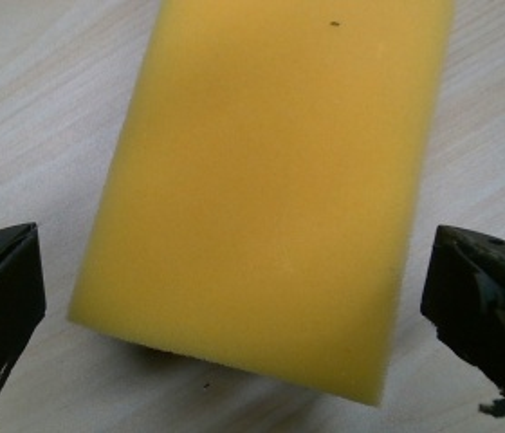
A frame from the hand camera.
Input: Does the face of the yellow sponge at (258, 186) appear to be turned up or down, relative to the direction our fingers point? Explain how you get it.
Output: Normal (right, down, forward): [0.10, -0.14, -0.99]
Fingers: [-0.13, -0.30, 0.94]
Result: up
